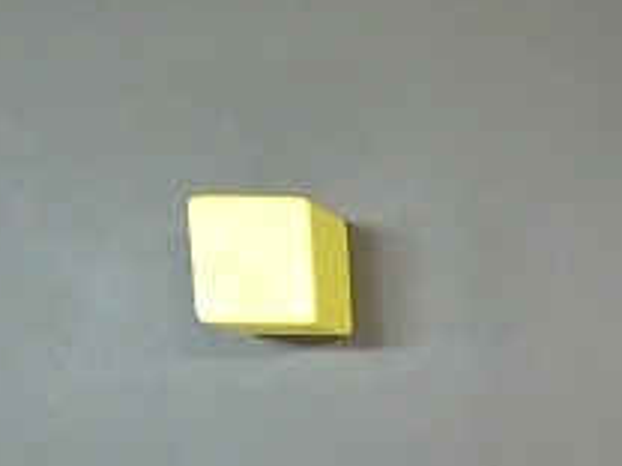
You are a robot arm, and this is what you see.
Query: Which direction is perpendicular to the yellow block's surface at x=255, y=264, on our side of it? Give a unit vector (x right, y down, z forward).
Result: x=-0.27, y=-0.12, z=-0.95
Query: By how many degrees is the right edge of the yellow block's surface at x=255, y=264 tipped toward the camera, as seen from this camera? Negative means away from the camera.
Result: 18
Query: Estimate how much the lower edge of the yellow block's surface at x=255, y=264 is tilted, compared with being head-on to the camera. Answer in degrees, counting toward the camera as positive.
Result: 6
